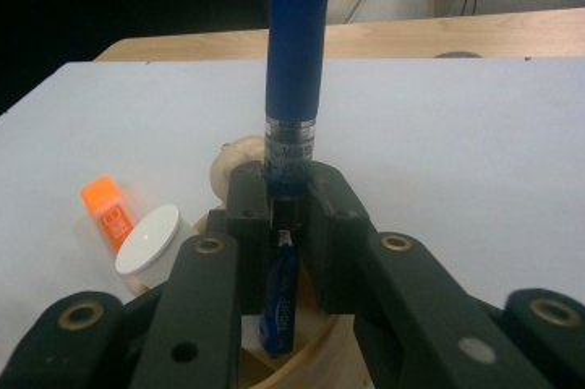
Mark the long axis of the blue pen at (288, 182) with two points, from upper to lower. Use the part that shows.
(300, 0) and (277, 357)
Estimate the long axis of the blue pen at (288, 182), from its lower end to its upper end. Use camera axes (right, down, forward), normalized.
x=0.06, y=-0.89, z=-0.45
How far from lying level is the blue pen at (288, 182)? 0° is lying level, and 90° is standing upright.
62°
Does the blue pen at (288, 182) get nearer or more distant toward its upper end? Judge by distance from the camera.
Nearer
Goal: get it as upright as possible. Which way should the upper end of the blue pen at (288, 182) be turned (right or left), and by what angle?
Turn it left by 24°
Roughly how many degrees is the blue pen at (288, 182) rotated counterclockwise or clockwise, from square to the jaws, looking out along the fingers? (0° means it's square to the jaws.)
Clockwise by 1°
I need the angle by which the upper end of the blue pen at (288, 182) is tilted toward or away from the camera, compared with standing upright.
Away by 17°
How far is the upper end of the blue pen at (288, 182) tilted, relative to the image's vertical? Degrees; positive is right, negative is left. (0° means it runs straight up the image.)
4
